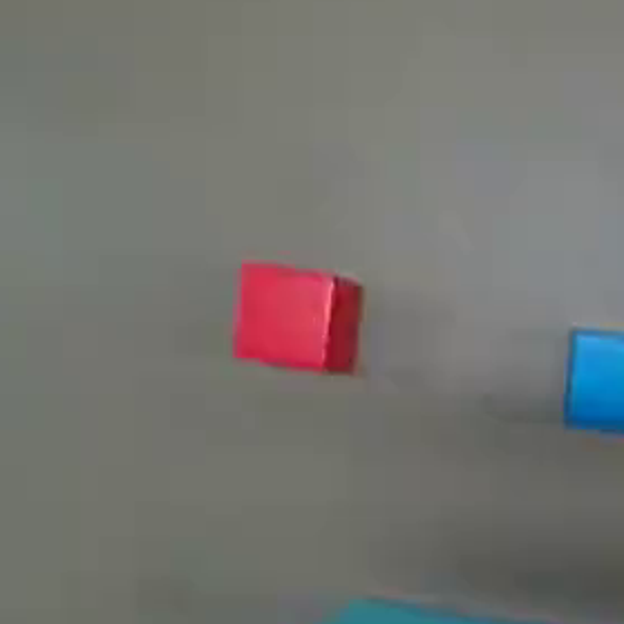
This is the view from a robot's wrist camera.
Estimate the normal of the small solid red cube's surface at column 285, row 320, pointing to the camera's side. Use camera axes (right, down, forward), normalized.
x=-0.42, y=0.06, z=-0.91

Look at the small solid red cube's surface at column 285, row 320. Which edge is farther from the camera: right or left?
Left

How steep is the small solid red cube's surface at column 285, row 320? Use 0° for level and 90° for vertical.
8°

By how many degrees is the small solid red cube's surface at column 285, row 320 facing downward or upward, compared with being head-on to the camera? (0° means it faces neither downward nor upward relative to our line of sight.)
Down by 4°

